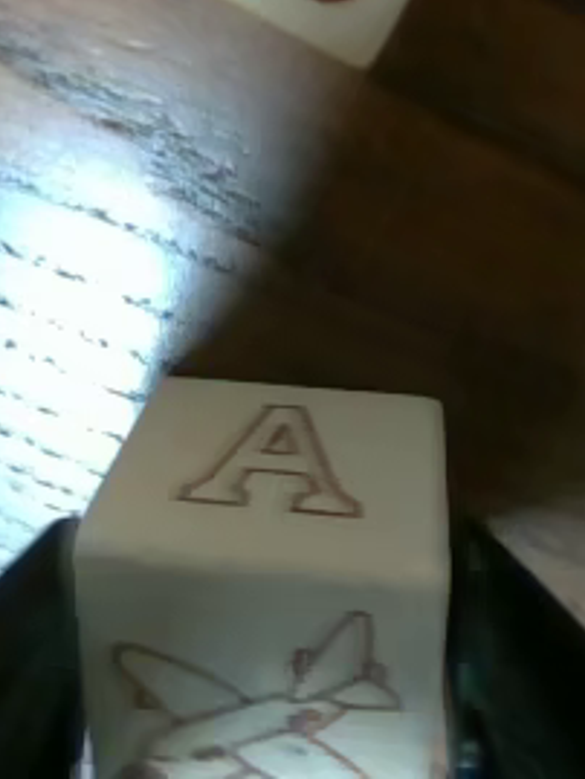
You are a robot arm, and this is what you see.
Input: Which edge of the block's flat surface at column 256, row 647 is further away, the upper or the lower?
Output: lower
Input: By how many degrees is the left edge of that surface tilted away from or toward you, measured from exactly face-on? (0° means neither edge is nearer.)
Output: away by 6 degrees
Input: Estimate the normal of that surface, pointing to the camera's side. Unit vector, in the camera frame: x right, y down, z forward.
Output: (-0.05, 0.42, -0.90)
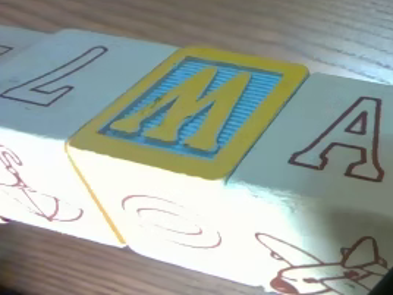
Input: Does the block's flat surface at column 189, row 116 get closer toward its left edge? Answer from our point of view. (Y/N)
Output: N
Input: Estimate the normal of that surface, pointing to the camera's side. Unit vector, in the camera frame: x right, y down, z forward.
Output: (-0.34, -0.68, -0.65)
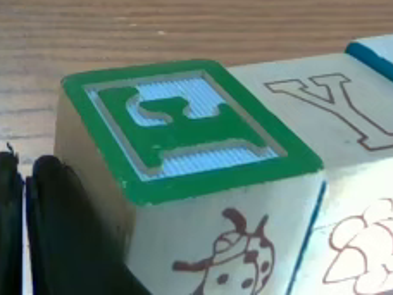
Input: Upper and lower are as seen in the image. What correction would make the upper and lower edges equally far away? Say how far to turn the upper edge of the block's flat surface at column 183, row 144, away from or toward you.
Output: turn it toward me by 49 degrees
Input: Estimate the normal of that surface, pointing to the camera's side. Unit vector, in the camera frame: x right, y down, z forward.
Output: (0.17, -0.74, -0.65)
